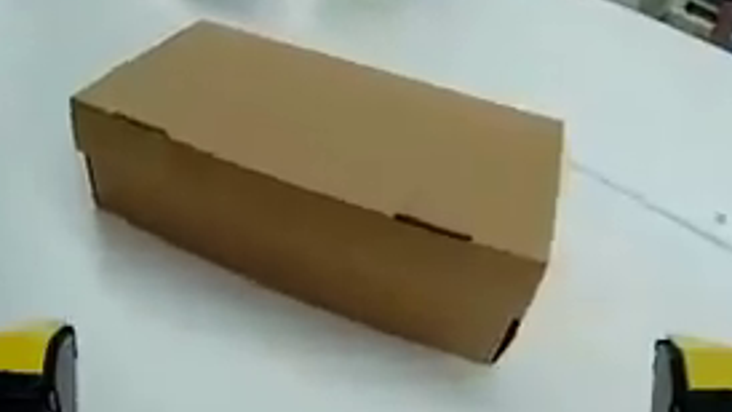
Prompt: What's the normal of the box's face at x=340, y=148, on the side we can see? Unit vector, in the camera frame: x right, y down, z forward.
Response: x=0.13, y=-0.76, z=-0.64

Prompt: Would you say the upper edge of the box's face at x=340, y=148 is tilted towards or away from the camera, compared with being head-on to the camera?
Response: away

